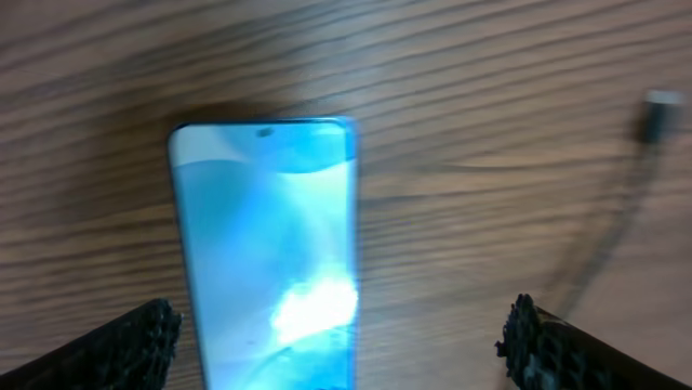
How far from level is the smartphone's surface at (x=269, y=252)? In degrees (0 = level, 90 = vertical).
1 degree
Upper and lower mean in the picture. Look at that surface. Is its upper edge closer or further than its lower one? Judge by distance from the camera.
closer
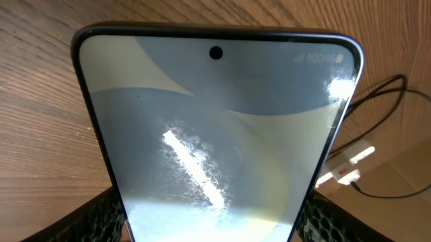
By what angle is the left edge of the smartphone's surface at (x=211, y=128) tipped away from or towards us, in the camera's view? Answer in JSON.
{"direction": "away", "degrees": 4}
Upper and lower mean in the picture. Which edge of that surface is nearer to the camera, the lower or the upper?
upper
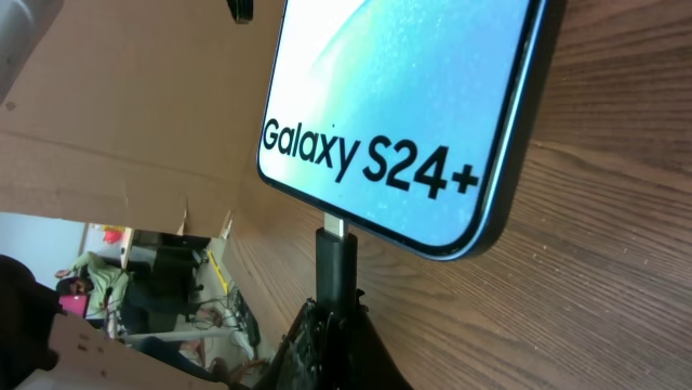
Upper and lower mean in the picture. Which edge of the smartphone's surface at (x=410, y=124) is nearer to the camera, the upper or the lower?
lower
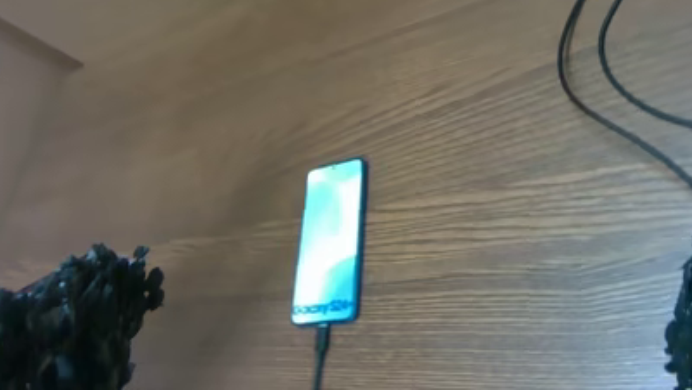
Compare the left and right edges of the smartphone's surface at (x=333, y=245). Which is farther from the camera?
left
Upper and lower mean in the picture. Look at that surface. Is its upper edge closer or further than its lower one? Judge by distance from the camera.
further
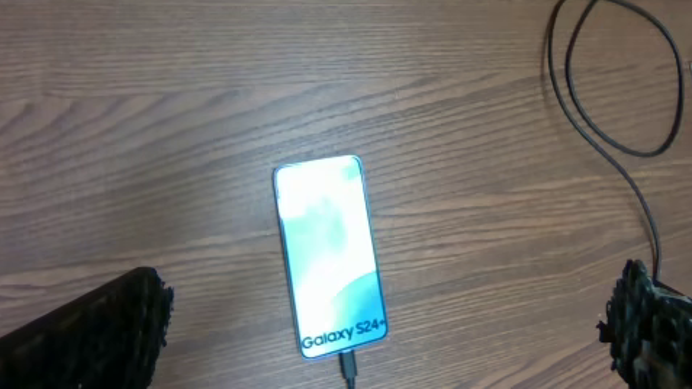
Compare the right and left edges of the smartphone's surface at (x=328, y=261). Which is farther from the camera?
right
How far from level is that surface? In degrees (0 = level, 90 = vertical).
2 degrees
